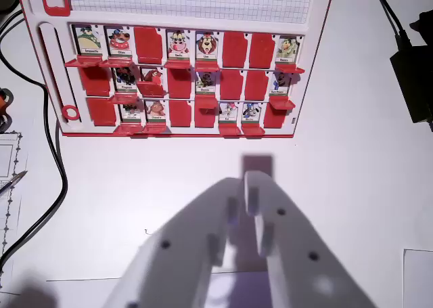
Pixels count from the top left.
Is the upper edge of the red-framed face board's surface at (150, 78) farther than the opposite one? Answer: No
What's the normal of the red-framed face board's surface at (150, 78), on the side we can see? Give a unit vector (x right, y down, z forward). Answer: (0.11, 0.58, -0.81)
